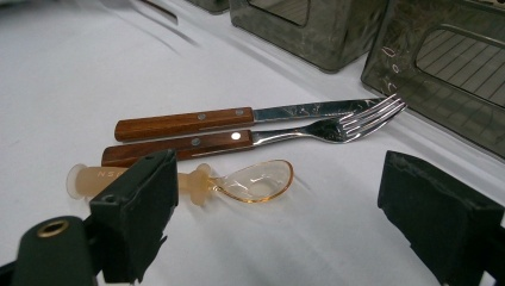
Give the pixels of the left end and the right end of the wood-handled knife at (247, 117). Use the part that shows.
(114, 132) and (379, 103)
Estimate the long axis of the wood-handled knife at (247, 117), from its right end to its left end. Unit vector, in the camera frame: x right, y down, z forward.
[-0.99, 0.12, -0.10]
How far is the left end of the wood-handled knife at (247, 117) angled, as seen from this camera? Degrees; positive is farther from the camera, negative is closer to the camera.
-7
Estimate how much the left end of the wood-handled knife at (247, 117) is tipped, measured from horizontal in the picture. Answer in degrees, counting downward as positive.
6
